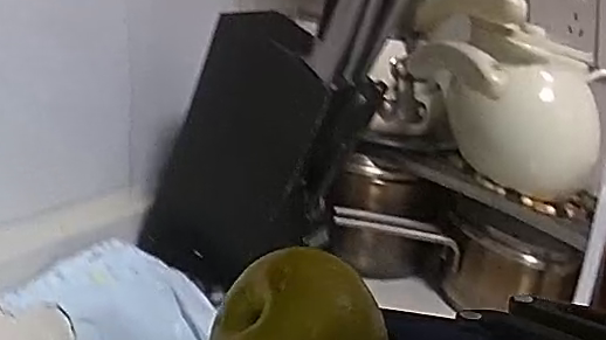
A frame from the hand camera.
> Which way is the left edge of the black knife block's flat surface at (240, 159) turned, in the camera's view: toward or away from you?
Away from me
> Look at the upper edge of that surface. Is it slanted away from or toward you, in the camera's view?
Toward me
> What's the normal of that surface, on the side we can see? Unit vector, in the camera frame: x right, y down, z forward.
[-0.46, 0.21, -0.86]
